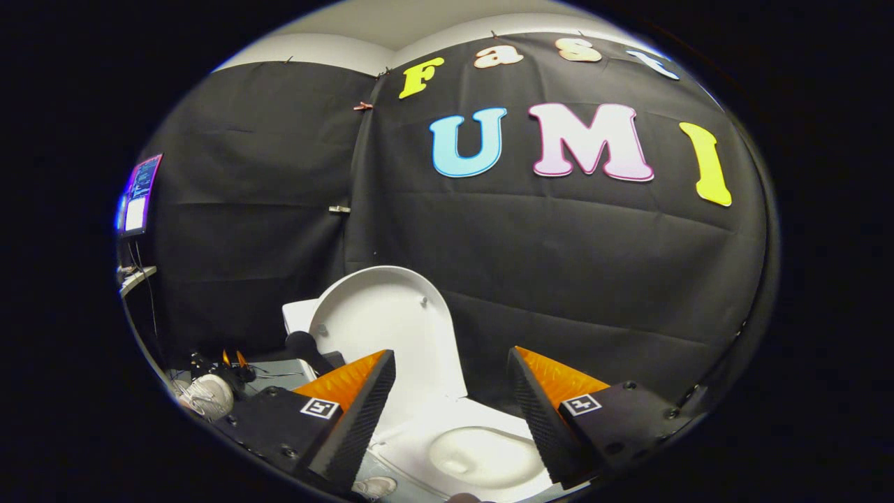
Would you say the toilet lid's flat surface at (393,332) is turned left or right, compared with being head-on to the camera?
Right

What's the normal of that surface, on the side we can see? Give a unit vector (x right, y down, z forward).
(0.74, -0.04, -0.68)

